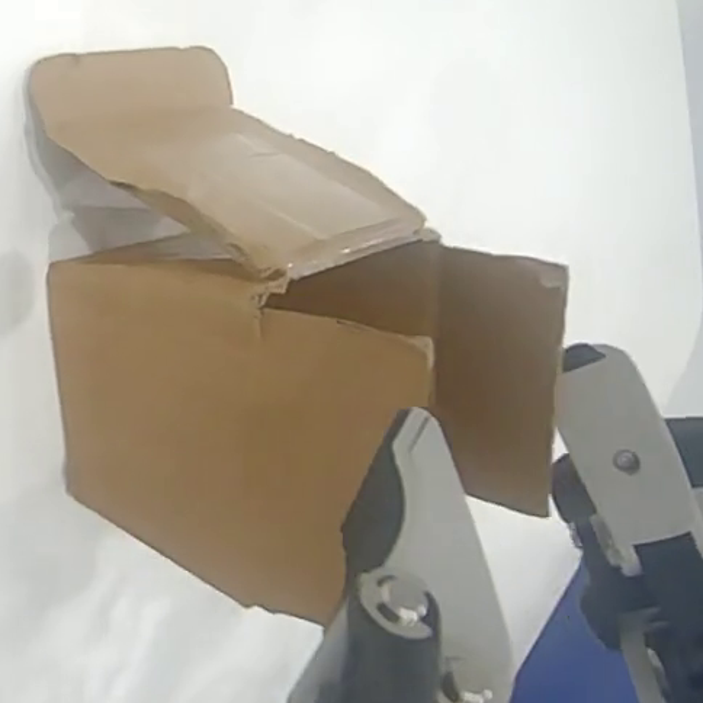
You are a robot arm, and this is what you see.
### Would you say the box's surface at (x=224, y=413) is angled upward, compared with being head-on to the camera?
No

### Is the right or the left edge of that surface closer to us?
The right edge

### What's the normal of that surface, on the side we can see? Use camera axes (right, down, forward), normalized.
x=-0.46, y=0.29, z=-0.84

